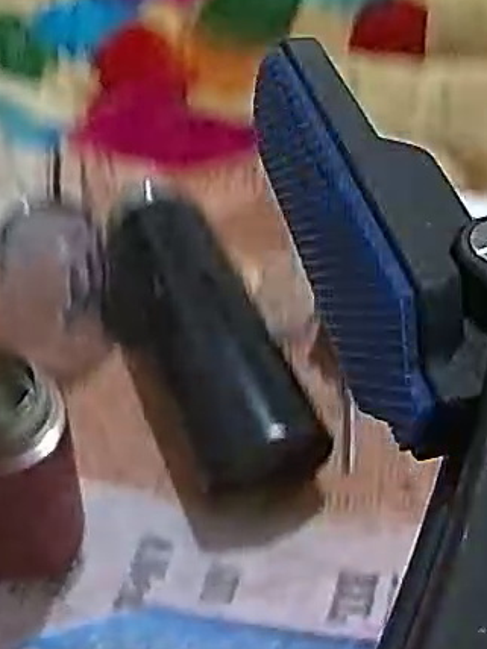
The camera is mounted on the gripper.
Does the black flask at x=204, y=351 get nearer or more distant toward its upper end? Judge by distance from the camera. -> more distant
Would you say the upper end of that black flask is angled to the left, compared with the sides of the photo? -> yes
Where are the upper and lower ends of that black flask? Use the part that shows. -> x=125, y=195 and x=282, y=504
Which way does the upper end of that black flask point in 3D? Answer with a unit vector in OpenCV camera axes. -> x=-0.39, y=-0.69, z=0.61
